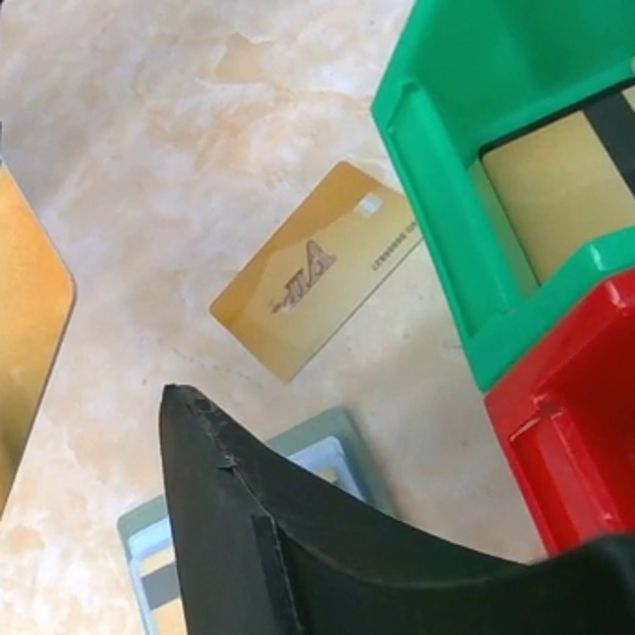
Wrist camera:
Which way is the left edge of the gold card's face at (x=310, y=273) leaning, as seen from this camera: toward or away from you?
away from me
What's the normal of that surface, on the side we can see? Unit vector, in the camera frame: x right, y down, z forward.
(-0.39, -0.37, -0.84)
